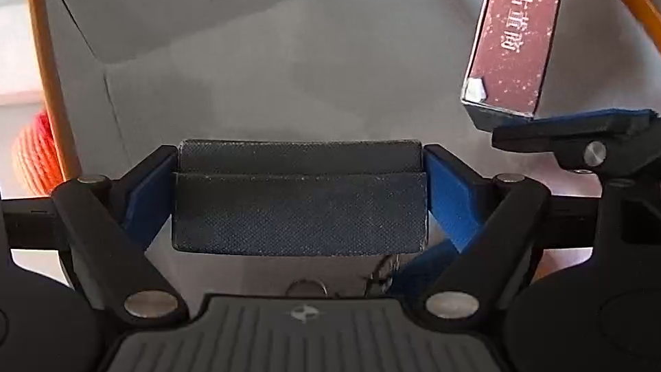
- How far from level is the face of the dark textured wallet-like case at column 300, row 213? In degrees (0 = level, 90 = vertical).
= 18°
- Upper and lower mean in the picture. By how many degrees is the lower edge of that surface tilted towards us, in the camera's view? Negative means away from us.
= -6
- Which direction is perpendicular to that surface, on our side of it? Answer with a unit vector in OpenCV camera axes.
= x=0.02, y=0.05, z=-1.00
